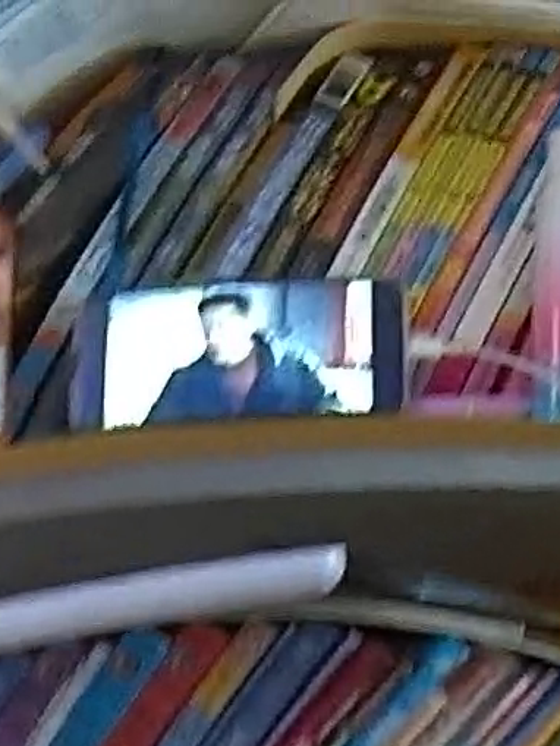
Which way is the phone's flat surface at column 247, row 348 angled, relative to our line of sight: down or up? Up.
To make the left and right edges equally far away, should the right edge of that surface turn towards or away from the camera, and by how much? 0°.
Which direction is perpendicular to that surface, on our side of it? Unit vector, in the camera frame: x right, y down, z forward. x=0.03, y=-0.40, z=-0.92
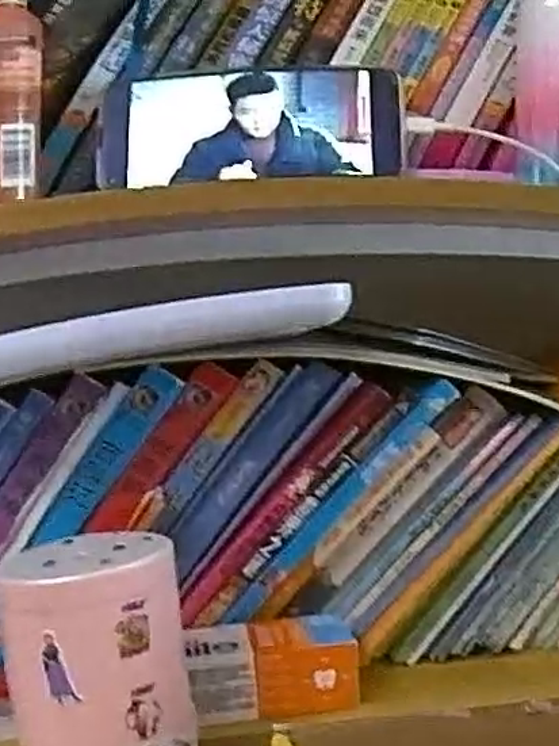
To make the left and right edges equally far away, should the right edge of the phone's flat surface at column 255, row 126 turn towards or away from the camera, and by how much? Turn it 2° towards the camera.
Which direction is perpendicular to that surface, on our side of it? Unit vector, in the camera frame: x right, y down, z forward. x=0.05, y=-0.27, z=-0.96
